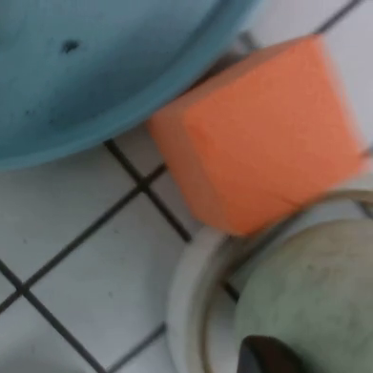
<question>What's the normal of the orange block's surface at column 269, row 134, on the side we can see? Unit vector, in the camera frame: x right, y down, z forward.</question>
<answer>x=0.26, y=0.15, z=-0.95</answer>
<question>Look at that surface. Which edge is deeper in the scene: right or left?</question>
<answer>the right edge</answer>
